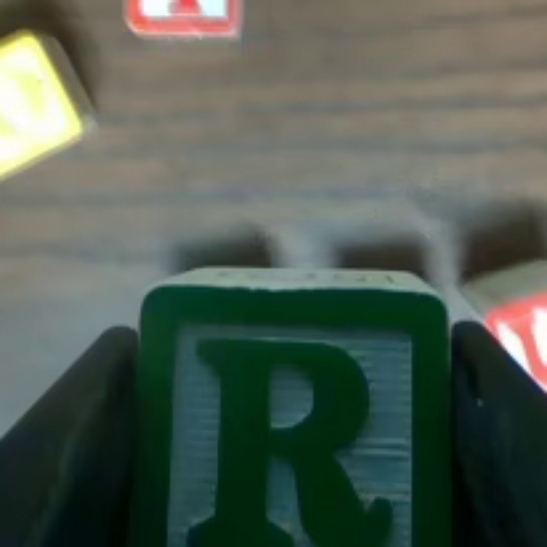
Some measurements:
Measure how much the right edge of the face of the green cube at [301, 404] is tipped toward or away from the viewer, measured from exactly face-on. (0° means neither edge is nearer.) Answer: 2° toward the viewer
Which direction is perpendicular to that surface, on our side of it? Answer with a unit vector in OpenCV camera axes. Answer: [-0.06, 0.00, -1.00]
